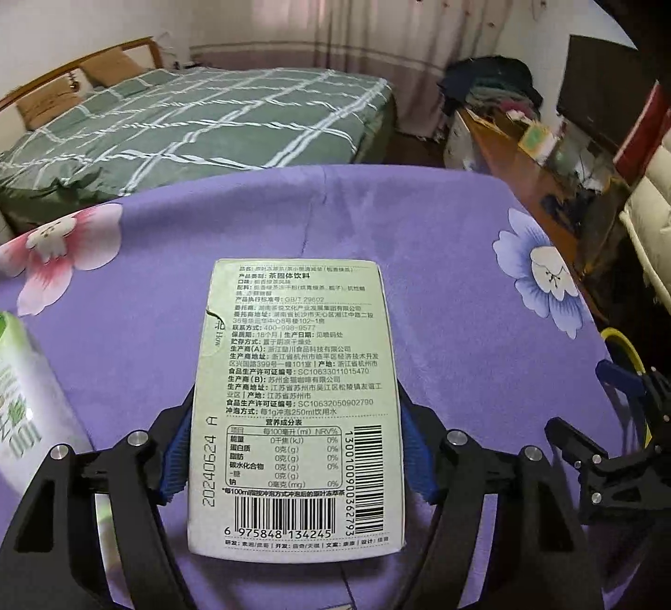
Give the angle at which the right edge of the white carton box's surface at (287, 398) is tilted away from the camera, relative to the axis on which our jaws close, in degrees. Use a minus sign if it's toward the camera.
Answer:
0
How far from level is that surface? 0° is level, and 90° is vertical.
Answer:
2°
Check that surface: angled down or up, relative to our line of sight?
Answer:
Up
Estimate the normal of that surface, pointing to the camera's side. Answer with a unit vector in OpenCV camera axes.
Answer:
x=0.15, y=-0.53, z=-0.84
